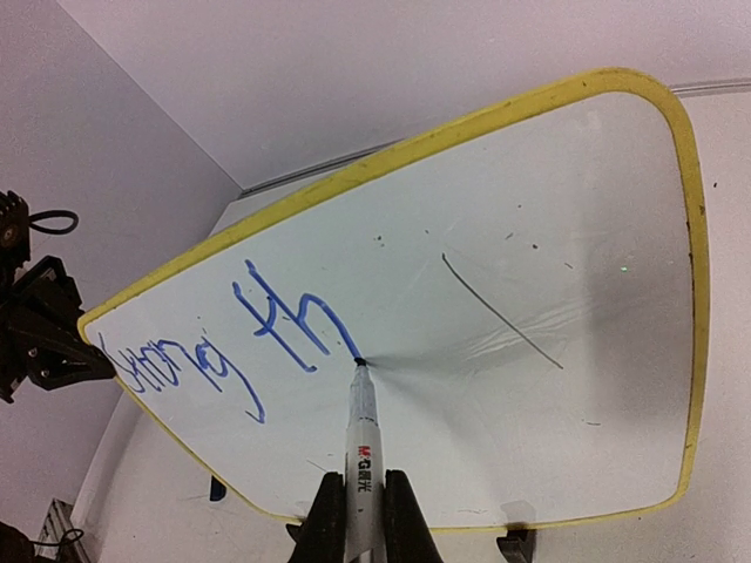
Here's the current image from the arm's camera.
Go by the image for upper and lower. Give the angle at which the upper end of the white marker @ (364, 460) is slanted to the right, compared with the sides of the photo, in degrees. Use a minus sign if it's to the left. -1
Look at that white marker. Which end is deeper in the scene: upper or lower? the upper end
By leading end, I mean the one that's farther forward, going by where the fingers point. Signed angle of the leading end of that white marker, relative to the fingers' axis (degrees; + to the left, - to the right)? 1
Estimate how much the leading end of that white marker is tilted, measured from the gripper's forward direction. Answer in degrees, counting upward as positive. -8
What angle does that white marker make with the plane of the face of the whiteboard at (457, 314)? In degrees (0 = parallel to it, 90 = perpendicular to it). 66 degrees
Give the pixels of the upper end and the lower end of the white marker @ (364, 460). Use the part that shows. (363, 358) and (365, 562)
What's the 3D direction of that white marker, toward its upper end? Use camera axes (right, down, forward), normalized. x=-0.03, y=-0.31, z=0.95
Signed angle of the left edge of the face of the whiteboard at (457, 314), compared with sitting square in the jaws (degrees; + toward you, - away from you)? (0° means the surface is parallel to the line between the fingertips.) -16
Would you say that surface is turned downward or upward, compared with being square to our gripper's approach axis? downward
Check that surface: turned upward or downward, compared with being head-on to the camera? downward
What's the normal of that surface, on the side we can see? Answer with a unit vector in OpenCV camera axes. x=-0.25, y=0.56, z=-0.79
